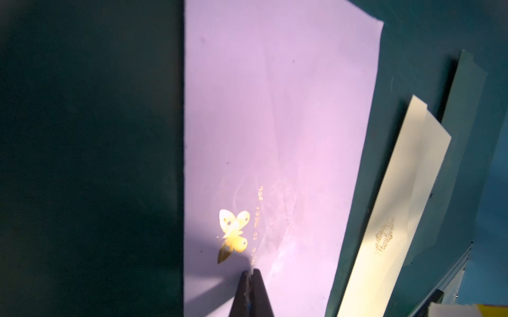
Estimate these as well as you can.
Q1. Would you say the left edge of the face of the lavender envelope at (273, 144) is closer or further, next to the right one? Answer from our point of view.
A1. Closer.

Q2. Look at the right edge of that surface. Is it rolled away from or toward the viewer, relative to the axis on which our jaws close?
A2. Away from the viewer.

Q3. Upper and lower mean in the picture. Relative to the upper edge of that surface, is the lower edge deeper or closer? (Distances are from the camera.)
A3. Deeper.

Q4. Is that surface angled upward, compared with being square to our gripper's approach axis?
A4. Yes.

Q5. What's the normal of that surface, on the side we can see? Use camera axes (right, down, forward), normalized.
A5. [0.50, 0.18, -0.85]

